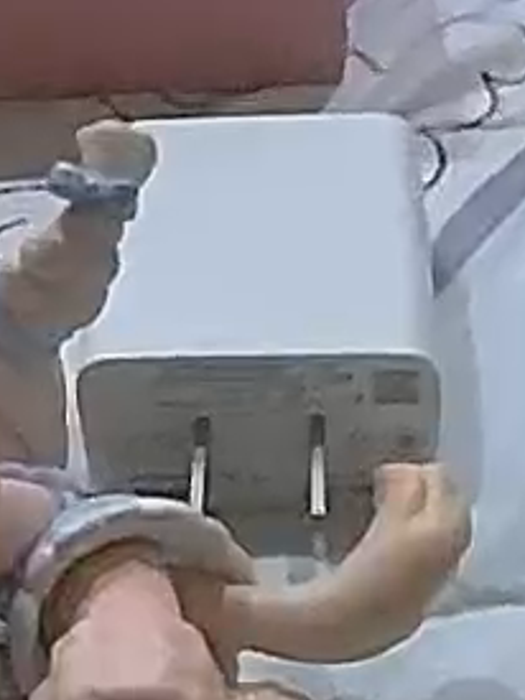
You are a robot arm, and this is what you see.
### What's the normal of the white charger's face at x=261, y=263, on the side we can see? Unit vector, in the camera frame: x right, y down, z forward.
[-0.05, -0.78, -0.62]

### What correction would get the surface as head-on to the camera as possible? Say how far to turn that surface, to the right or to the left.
Turn it 5 degrees right.

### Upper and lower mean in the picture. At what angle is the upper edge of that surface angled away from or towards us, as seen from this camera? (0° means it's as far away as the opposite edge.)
55 degrees away.

